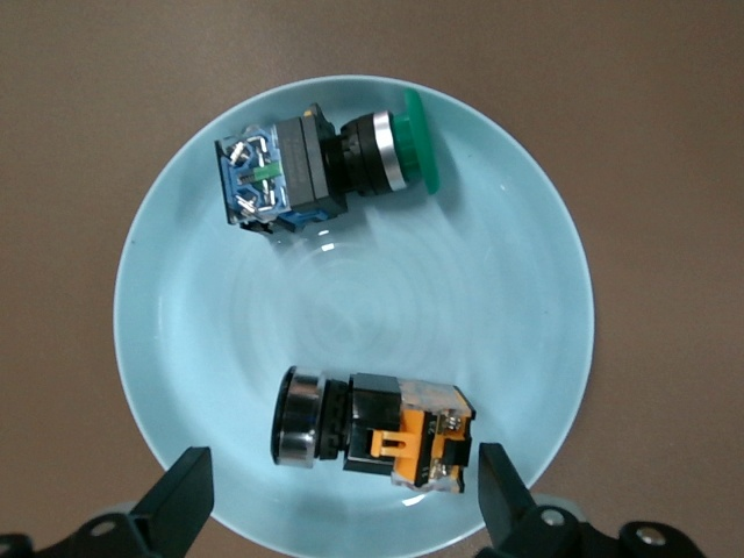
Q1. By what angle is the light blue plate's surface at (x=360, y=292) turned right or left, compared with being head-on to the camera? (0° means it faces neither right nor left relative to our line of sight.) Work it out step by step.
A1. Normal (right, down, forward): [-0.14, -0.03, -0.99]
Result: 9° left.

